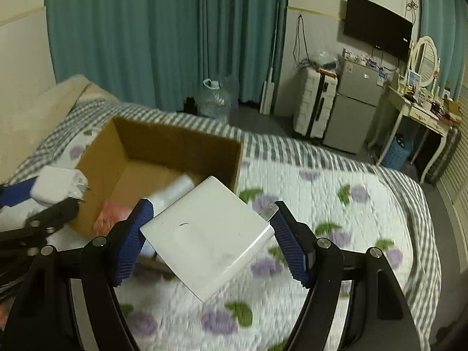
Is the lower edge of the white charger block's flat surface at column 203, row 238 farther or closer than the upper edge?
Closer
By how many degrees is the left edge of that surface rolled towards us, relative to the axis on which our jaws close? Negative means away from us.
2
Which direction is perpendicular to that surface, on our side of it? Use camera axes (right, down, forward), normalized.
(0.12, -0.52, -0.84)
